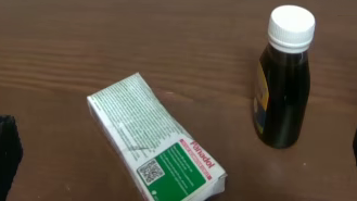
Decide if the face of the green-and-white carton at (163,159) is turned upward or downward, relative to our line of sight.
up
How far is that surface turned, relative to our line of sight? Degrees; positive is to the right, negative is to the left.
-6
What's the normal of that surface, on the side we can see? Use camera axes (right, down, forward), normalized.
x=-0.06, y=-0.59, z=-0.81
